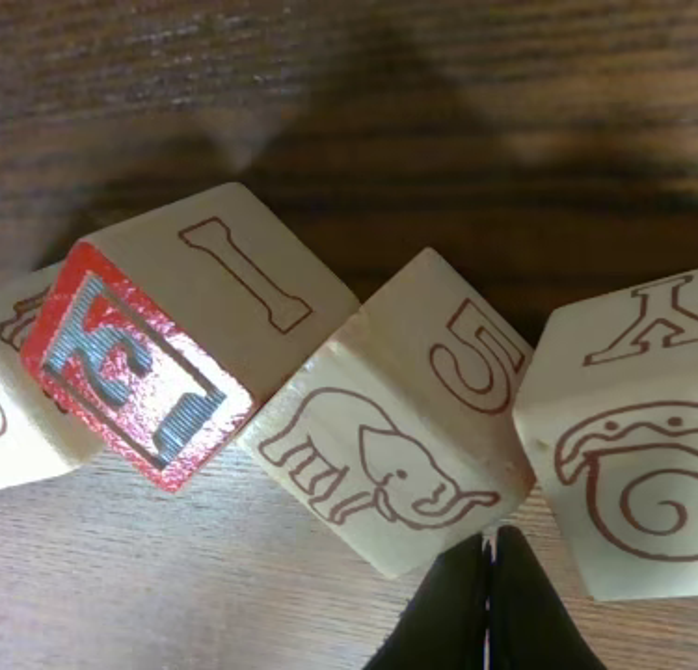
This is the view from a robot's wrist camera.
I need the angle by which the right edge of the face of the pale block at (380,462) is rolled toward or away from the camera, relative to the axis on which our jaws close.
12° toward
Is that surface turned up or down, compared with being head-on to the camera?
down
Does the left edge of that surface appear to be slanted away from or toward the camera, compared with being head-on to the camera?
away
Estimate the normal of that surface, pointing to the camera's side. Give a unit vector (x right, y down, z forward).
[-0.40, 0.39, -0.83]
